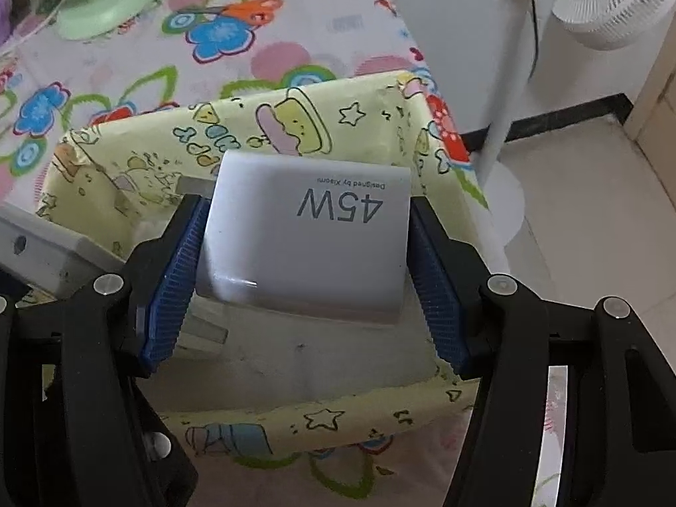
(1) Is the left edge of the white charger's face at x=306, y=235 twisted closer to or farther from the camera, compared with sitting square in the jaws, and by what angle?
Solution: 5° farther.
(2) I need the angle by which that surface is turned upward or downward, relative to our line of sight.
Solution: 11° up.
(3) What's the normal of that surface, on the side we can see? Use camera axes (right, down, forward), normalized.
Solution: [0.00, -0.16, -0.99]
